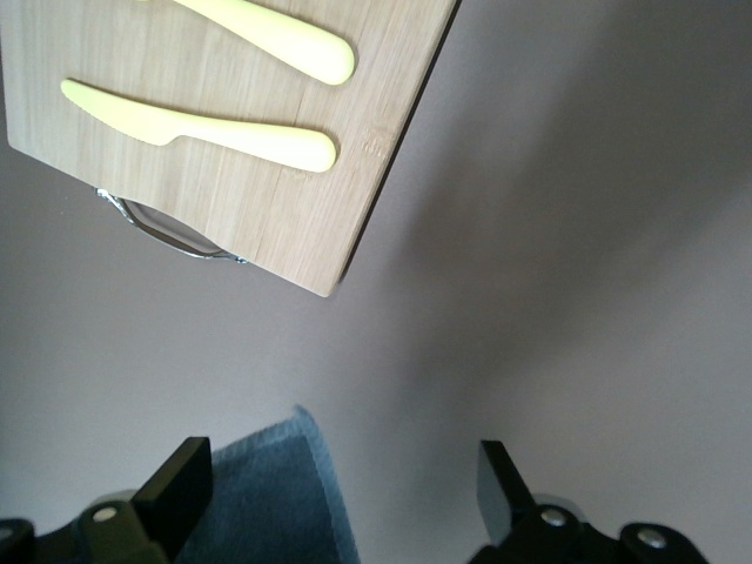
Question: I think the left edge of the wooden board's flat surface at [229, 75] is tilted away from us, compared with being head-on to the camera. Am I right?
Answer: yes

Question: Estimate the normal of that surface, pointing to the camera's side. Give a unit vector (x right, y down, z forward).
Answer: (-0.23, 0.44, -0.87)

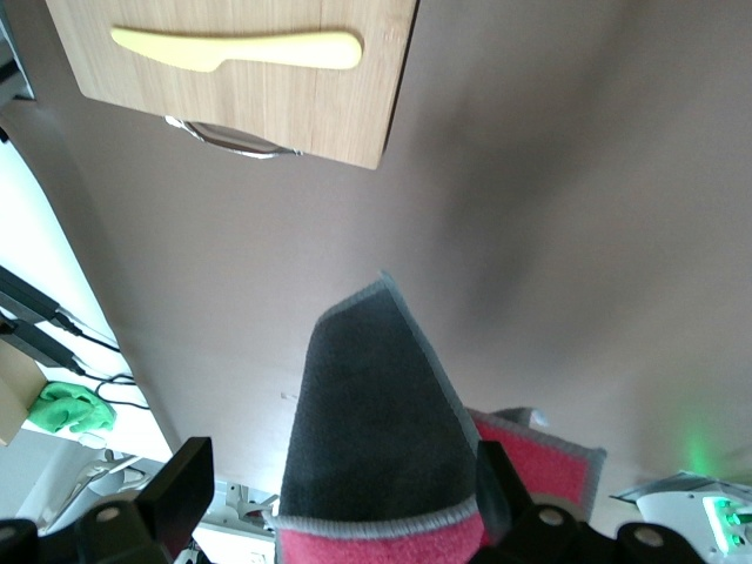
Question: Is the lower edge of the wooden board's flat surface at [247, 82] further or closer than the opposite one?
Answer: further

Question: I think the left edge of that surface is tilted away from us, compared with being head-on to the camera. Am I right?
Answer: yes

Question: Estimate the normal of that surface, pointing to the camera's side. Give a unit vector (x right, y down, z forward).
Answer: (-0.17, 0.76, -0.63)

